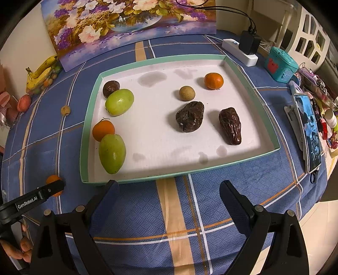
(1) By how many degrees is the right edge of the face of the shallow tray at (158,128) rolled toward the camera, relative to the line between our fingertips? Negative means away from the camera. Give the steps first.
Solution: Normal (right, down, forward): [-0.06, -0.41, -0.91]
Line between the fingertips: [1.00, 0.00, 0.01]
Result: 4
